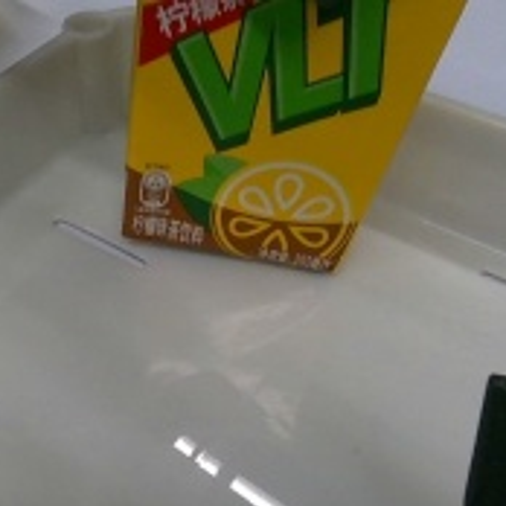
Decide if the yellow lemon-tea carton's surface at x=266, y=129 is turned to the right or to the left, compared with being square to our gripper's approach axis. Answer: Left
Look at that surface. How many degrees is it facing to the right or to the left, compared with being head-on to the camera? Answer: Left by 5°
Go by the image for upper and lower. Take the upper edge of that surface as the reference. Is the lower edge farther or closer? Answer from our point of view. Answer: Farther
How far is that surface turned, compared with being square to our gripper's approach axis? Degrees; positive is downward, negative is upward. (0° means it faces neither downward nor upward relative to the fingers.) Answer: 33
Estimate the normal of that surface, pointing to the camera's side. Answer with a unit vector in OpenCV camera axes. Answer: [-0.09, 0.65, -0.76]
